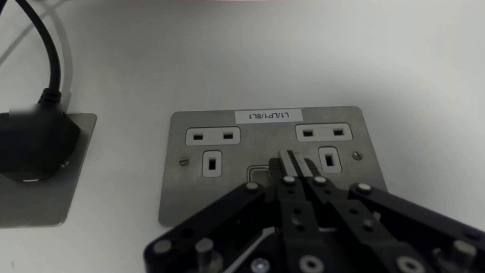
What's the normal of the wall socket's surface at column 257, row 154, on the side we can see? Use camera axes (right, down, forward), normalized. x=-0.01, y=-0.51, z=-0.86
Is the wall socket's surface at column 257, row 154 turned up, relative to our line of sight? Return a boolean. True
